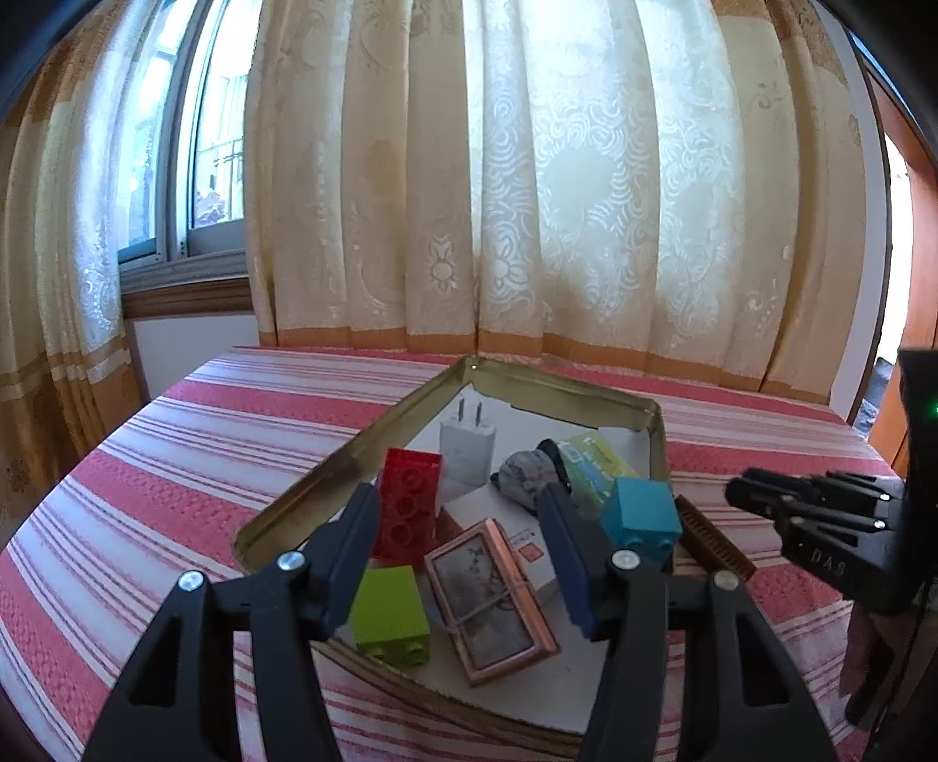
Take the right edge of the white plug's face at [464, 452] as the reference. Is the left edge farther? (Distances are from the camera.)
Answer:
yes
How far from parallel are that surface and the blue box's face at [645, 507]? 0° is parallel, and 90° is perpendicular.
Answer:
84 deg
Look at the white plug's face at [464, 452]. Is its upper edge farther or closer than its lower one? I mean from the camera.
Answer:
closer
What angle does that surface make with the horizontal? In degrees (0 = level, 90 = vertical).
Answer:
84 deg
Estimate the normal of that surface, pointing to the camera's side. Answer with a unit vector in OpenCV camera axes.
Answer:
x=-0.32, y=0.29, z=-0.90
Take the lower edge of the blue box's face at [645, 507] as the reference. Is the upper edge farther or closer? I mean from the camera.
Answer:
farther
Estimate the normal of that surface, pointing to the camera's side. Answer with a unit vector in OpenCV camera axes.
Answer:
x=0.03, y=-0.91, z=-0.42
